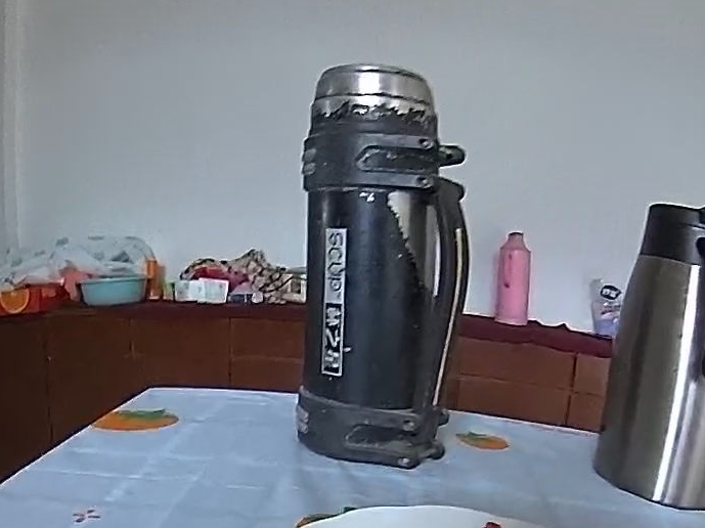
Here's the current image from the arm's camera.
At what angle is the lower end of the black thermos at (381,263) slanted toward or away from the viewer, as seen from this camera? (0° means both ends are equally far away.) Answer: 1 deg toward
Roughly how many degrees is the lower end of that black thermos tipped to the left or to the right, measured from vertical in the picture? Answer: 2 deg left
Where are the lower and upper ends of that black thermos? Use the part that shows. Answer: (370,465) and (382,64)
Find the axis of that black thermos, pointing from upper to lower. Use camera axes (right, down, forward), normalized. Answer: [-0.04, 1.00, 0.00]
